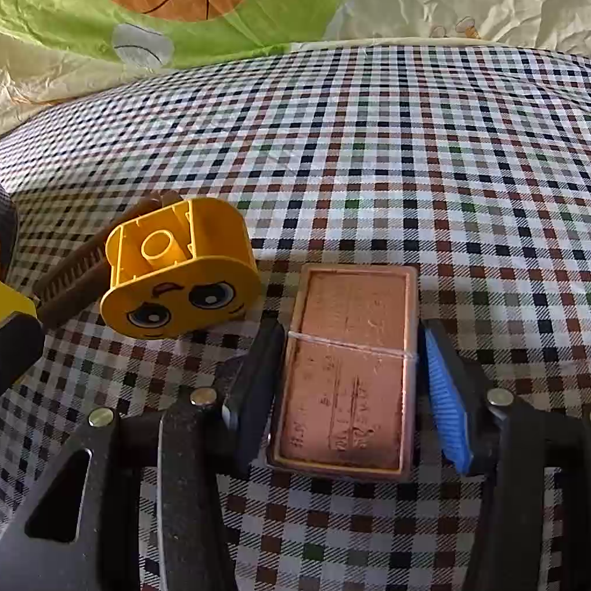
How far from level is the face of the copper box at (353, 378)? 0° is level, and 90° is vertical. 1°
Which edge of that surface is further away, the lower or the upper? upper
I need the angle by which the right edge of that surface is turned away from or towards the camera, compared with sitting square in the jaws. towards by 3°
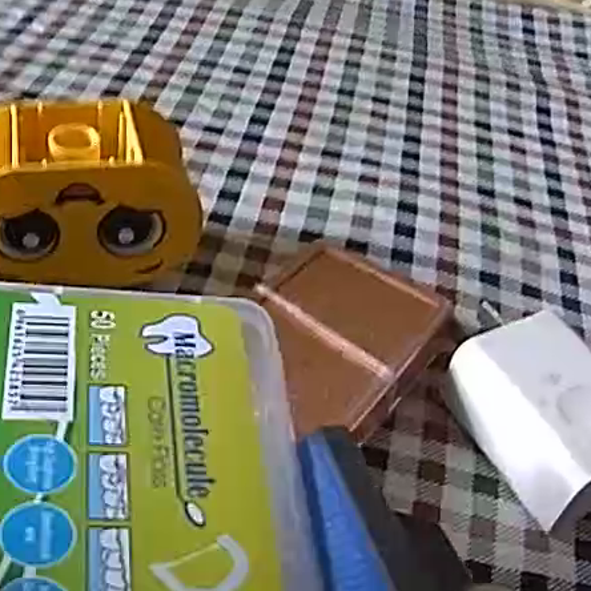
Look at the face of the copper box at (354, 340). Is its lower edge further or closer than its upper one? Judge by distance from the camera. closer
